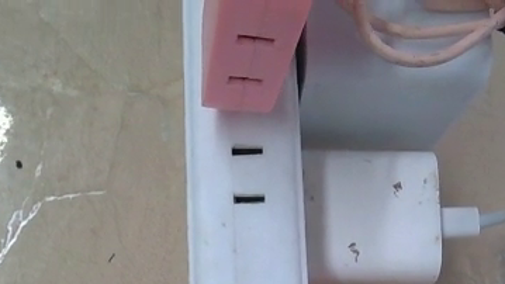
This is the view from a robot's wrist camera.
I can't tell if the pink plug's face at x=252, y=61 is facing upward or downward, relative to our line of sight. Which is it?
down
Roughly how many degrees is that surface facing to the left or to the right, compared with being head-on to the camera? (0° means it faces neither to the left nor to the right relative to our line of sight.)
2 degrees right
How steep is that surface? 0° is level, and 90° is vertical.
74 degrees
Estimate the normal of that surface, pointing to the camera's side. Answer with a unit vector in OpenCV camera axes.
(0.03, 0.73, -0.68)
